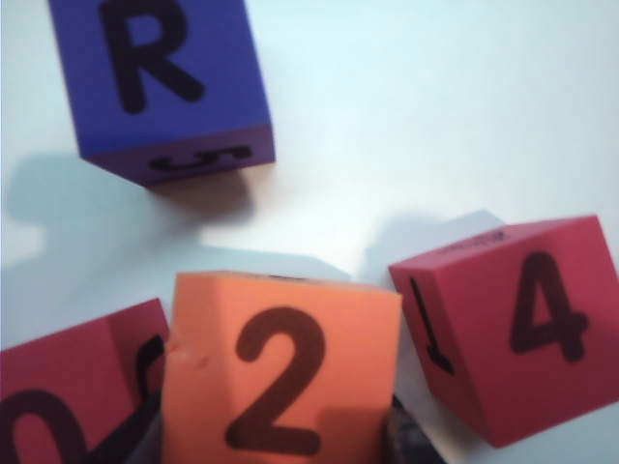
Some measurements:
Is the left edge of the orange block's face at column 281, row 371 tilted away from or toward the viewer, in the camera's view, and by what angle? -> 0°
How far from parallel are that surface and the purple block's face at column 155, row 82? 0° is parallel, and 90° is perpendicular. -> 3°
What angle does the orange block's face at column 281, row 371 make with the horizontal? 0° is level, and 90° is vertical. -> 3°
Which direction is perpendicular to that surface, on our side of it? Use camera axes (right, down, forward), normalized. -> (0.06, -0.09, -0.99)
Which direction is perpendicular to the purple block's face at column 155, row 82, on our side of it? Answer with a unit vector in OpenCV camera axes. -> (0.06, -0.03, -1.00)
